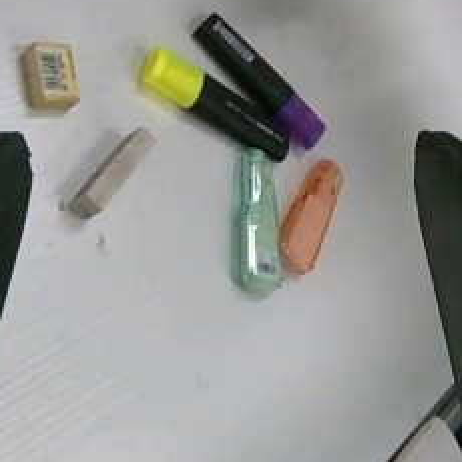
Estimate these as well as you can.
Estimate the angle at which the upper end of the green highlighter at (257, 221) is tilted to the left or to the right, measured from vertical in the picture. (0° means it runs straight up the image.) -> 2° to the left
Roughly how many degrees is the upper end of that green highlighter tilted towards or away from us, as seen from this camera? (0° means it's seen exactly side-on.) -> 25° away from us
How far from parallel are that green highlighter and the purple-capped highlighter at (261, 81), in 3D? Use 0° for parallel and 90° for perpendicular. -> 59°
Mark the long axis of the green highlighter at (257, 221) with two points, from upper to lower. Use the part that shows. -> (254, 149) and (259, 296)
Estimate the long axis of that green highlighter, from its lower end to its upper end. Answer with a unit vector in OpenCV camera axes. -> [-0.01, -0.91, 0.41]
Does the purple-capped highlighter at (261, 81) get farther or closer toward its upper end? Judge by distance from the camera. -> closer
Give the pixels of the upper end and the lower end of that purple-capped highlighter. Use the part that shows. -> (203, 23) and (319, 140)
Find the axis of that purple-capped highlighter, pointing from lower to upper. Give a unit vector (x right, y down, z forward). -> [-0.71, -0.67, -0.24]
